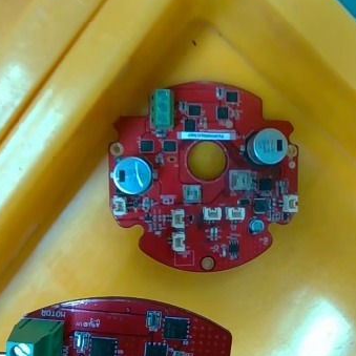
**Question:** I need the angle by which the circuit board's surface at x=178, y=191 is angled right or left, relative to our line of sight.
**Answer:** 3° right

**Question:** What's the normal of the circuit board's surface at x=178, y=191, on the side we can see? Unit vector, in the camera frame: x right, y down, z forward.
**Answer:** (0.04, -0.01, -1.00)

